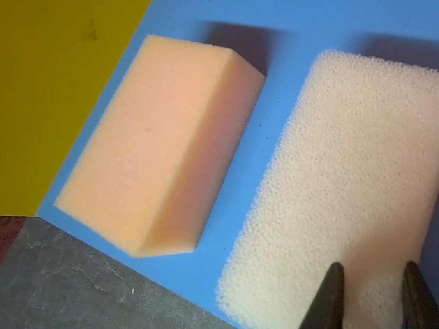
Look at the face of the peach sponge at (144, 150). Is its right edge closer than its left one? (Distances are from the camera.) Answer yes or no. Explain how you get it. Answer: Normal (right, down, forward): [-0.68, -0.22, -0.70]
Result: Yes
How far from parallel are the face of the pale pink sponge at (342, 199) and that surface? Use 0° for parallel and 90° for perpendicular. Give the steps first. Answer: Normal (right, down, forward): [-0.69, -0.23, -0.68]
Other normal: [-0.68, -0.22, -0.70]
Result: 1°
